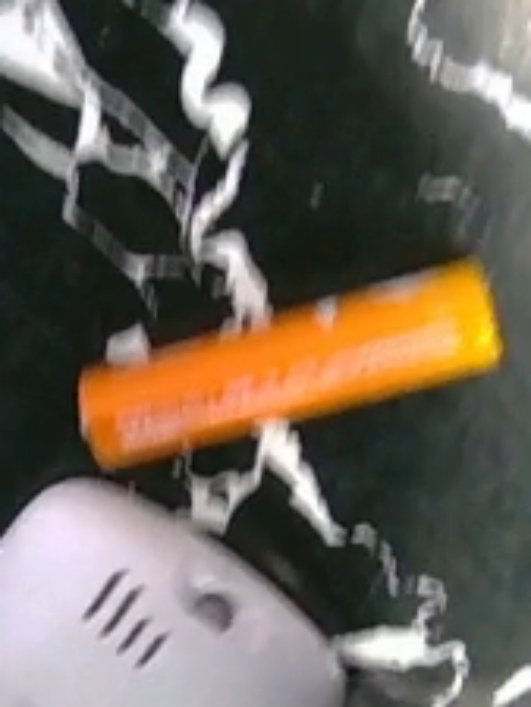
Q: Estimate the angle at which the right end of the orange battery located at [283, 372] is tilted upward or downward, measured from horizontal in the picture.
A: 17° up
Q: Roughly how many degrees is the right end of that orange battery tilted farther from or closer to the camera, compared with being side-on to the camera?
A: 8° closer
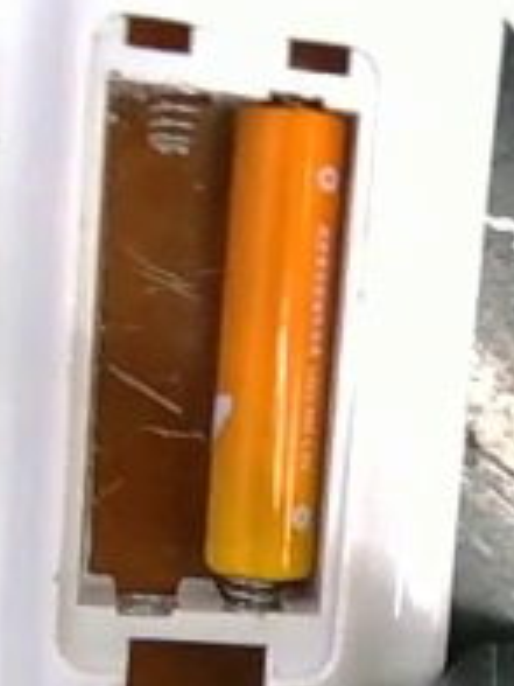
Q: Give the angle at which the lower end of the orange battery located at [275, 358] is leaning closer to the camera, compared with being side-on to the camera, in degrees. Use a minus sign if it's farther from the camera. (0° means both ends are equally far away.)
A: -4
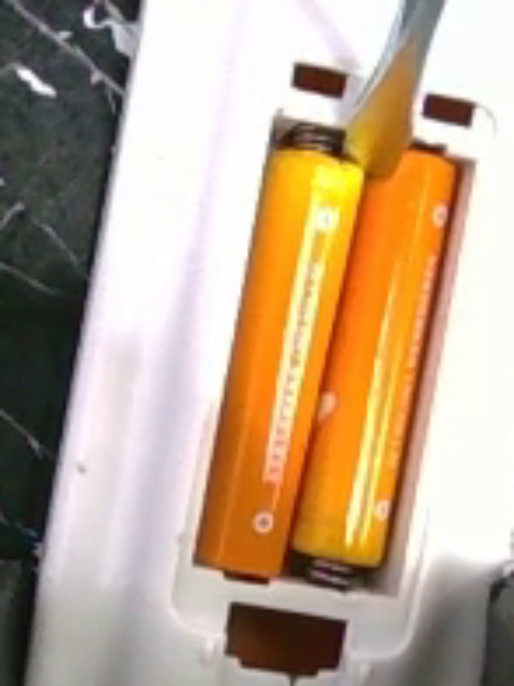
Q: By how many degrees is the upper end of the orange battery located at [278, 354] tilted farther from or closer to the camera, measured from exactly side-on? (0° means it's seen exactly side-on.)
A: 2° farther
